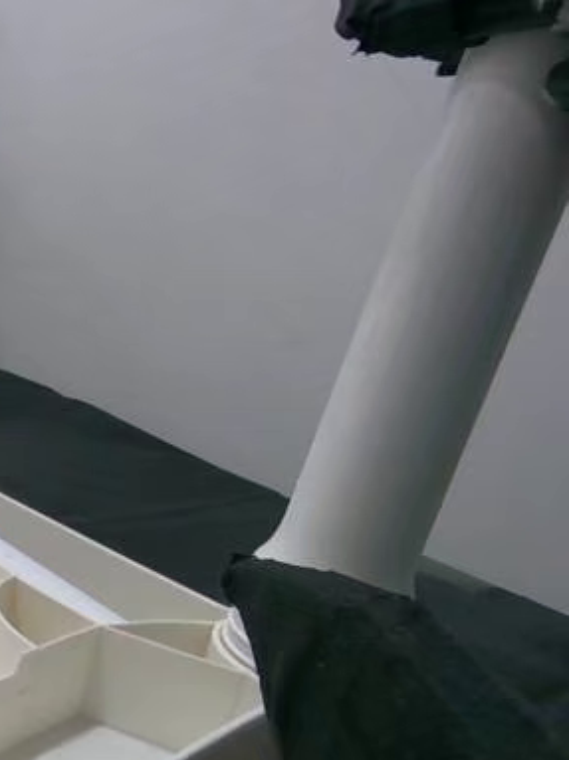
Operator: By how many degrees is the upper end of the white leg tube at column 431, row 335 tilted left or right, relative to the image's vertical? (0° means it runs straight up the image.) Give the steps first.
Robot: Ends: upper column 543, row 32; lower column 342, row 583
Result: Right by 20°.
